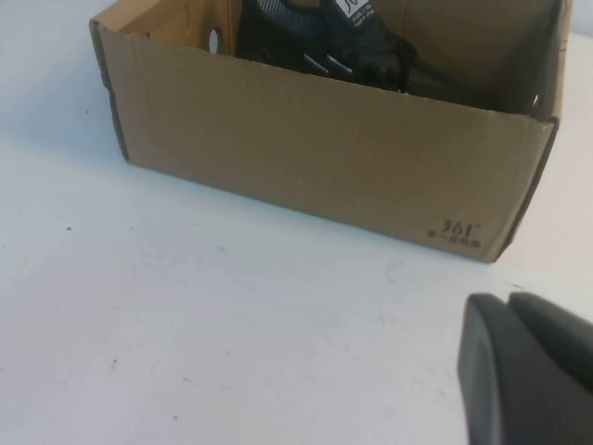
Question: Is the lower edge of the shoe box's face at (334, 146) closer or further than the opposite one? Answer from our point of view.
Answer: further

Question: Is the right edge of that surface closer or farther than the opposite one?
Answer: closer

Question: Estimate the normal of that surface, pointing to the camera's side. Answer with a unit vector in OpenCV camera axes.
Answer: (-0.35, 0.68, -0.65)

